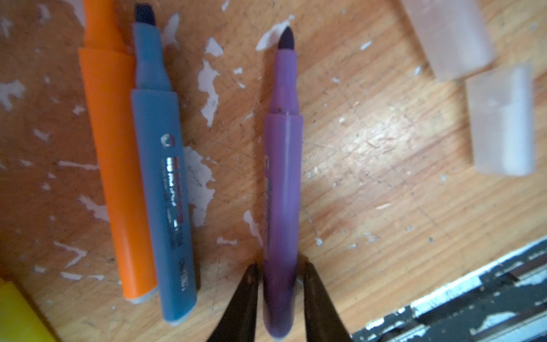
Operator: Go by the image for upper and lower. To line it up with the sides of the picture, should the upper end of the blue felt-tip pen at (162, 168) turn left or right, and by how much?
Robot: Turn it 8 degrees right.
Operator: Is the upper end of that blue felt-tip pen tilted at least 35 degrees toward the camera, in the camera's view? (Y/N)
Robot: N
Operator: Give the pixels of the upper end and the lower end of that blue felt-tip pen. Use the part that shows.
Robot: (140, 3) and (183, 322)
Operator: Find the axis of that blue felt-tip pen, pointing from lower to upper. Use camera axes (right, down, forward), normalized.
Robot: (-0.01, -0.97, -0.26)
